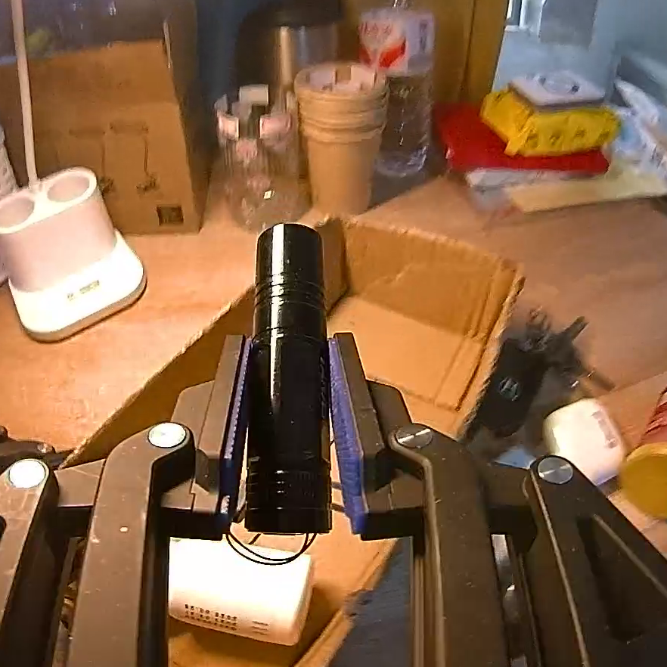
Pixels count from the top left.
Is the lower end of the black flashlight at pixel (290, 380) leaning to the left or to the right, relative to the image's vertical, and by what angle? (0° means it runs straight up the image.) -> to the left by 1 degree
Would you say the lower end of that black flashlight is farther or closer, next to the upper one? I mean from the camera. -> closer
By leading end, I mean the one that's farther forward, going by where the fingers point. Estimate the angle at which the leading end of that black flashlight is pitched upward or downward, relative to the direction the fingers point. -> upward by 39 degrees
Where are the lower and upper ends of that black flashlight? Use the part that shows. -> (287, 536) and (294, 222)
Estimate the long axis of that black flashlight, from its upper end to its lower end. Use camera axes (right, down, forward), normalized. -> [0.03, 0.92, -0.39]
